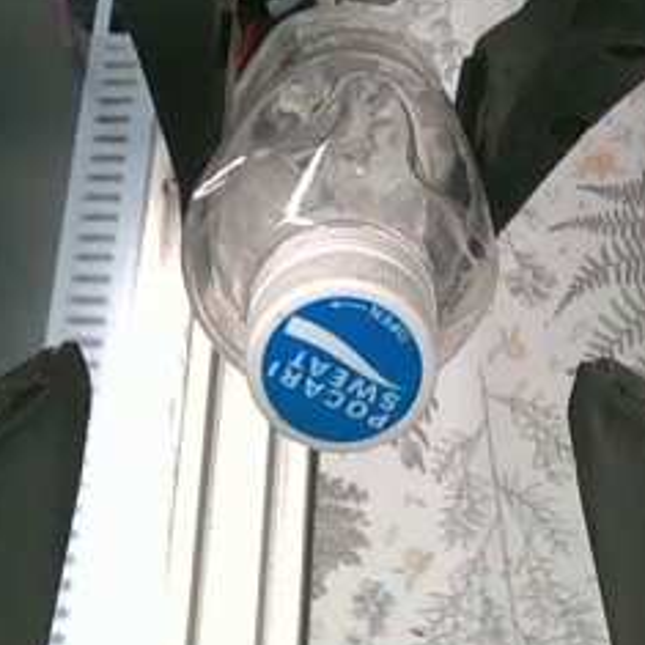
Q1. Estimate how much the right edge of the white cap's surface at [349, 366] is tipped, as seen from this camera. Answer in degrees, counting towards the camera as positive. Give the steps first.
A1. Normal (right, down, forward): [0.02, 0.38, -0.92]
Result: -3

